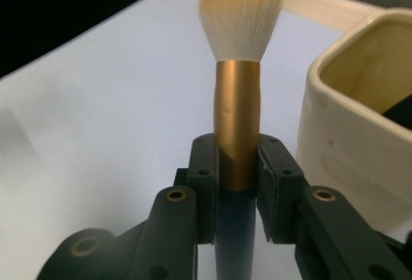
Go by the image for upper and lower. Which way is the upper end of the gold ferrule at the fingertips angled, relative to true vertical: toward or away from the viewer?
Away.
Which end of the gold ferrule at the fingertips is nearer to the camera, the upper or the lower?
Upper.
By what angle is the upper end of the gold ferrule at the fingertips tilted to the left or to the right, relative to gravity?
Right by 15 degrees.
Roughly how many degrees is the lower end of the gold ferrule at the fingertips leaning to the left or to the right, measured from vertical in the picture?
Left by 2 degrees.
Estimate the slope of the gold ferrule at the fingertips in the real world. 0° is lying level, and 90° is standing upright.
51 degrees.
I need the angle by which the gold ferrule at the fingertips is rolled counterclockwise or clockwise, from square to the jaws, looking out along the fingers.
0 degrees.
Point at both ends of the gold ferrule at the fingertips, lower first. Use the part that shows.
(237, 189) and (241, 61)
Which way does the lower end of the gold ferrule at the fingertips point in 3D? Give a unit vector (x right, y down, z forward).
[0.01, 0.95, 0.30]
